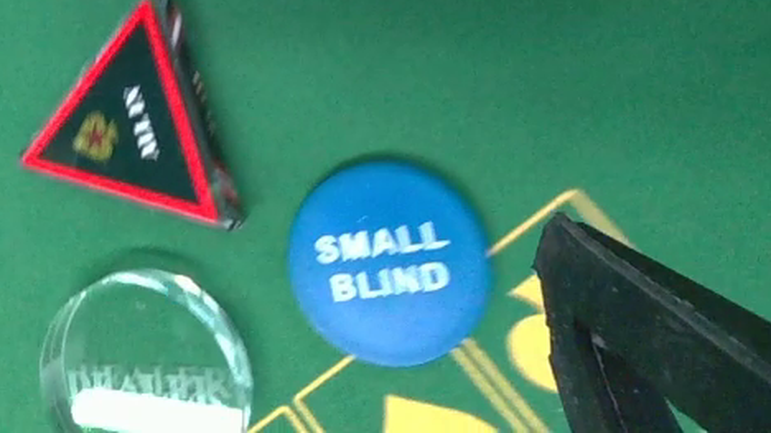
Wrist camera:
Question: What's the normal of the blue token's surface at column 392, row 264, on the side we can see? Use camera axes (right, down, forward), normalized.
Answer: [-0.13, 0.20, -0.97]

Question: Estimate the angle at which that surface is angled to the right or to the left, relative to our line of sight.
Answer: To the left by 7°.

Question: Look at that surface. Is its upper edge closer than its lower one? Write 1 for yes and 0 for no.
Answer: 1

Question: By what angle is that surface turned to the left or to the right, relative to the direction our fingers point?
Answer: To the left by 21°.

